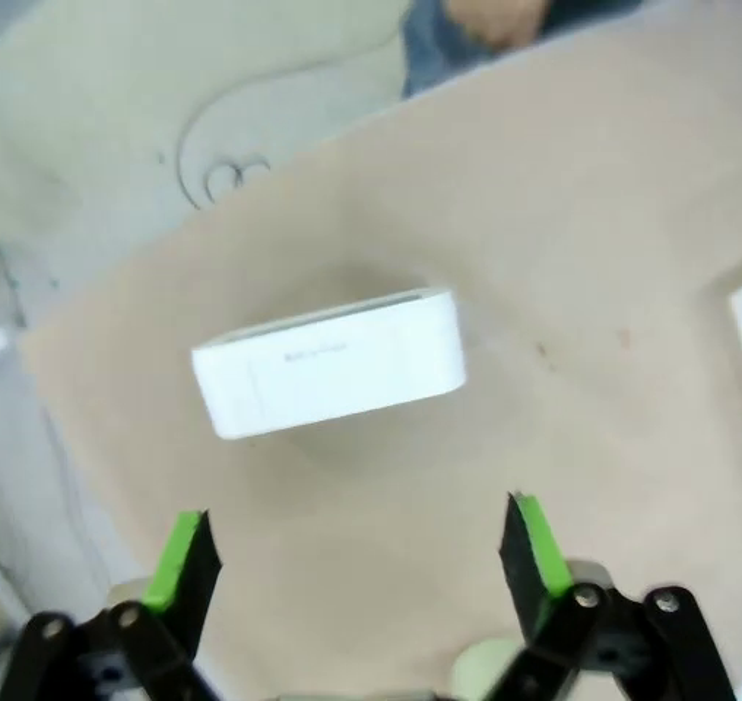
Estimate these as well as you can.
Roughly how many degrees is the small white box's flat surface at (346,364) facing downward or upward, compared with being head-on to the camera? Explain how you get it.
Normal (right, down, forward): (0.02, 0.17, -0.98)
Result: down by 11°

